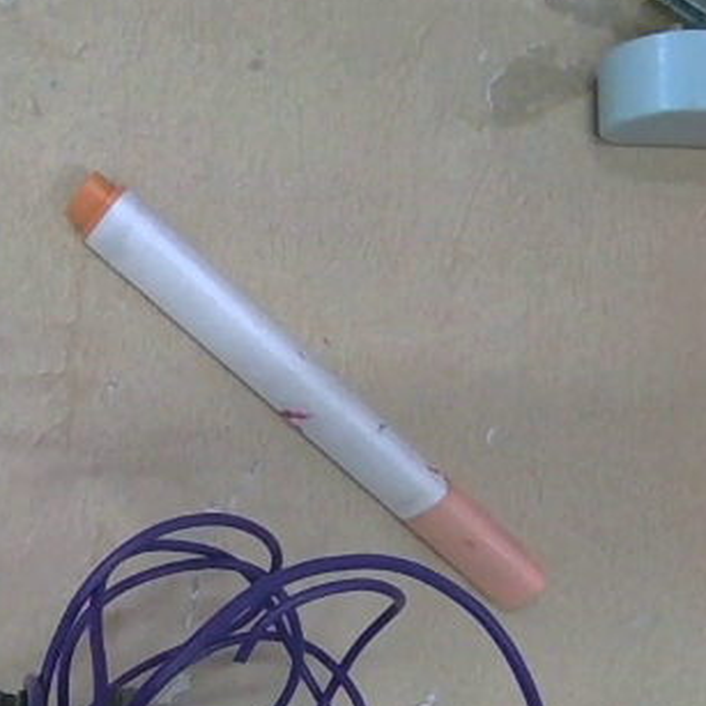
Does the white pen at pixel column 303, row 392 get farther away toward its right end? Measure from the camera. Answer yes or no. Yes.
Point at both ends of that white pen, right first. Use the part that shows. column 532, row 601 and column 77, row 189
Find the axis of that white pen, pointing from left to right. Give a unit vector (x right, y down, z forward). x=0.71, y=0.67, z=0.23
